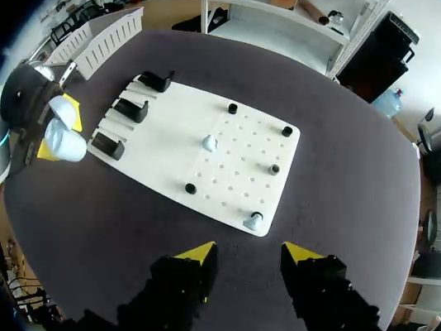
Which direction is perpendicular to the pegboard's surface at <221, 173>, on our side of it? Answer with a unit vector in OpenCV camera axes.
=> x=0.00, y=-0.32, z=-0.95
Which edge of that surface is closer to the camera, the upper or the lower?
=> lower
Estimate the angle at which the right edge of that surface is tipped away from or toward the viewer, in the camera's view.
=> 1° away
